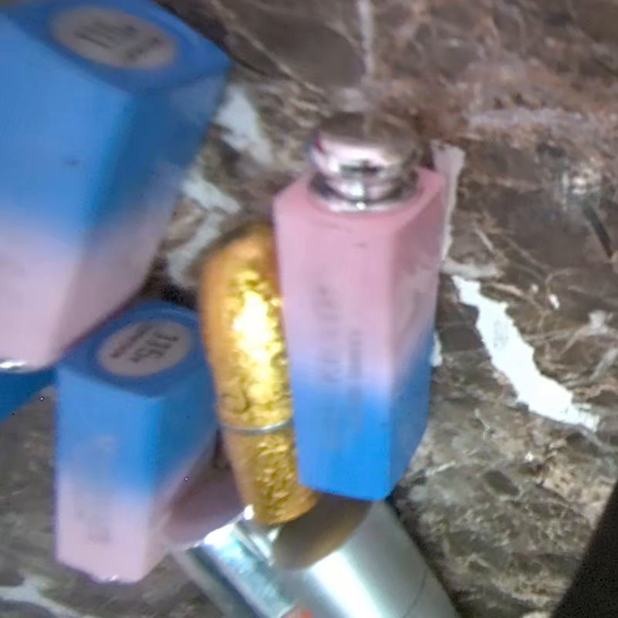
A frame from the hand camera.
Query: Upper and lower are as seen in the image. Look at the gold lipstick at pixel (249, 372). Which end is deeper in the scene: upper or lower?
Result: The lower end.
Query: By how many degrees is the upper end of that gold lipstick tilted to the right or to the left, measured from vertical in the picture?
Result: 8° to the left.
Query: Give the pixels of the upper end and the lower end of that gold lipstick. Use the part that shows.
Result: (230, 226) and (271, 529)
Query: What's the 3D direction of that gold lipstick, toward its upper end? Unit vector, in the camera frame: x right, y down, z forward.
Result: (-0.11, -0.77, -0.63)
